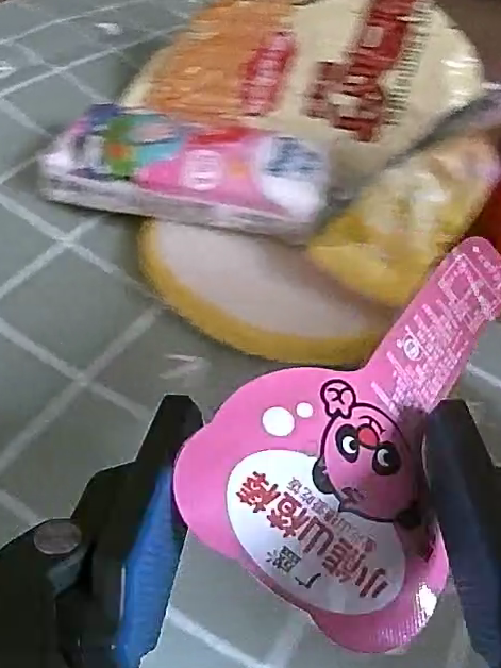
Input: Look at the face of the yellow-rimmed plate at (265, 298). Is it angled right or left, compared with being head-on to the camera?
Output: right
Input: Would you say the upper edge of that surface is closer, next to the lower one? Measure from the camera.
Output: no
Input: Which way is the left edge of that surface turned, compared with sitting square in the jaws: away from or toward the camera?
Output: toward the camera
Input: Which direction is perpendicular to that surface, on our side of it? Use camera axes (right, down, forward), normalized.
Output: x=0.19, y=-0.63, z=-0.75
